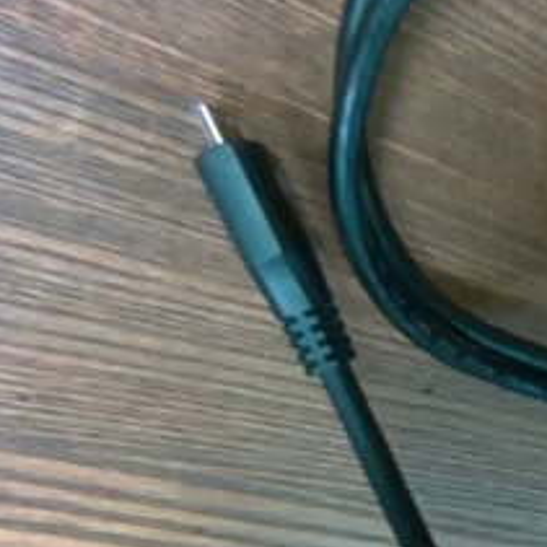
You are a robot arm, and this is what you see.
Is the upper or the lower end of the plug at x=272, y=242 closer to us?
the upper end

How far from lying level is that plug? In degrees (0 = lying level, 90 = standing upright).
4°

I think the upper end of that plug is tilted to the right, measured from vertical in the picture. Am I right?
no

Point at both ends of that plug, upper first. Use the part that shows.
x=204, y=102 and x=334, y=368

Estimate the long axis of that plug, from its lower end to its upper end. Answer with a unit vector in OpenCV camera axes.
[-0.39, -0.87, -0.29]

